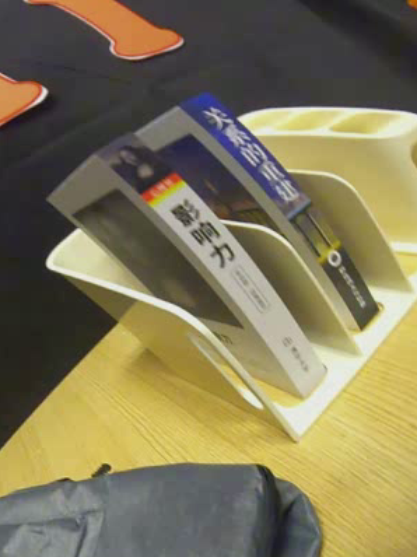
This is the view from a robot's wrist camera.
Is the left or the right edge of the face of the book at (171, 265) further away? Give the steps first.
Normal (right, down, forward): [-0.70, 0.62, -0.36]
Result: left
